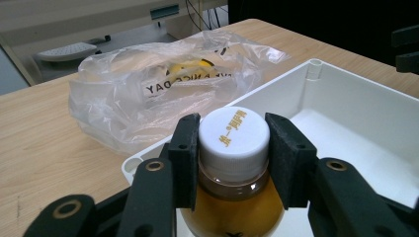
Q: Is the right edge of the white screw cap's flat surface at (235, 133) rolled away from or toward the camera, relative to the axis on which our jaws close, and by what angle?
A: Toward by 1 deg.
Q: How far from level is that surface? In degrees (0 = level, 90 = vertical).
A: 4 deg.
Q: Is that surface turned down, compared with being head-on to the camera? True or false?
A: False.
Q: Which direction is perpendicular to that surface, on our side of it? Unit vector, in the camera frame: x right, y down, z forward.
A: x=-0.02, y=-0.78, z=-0.62
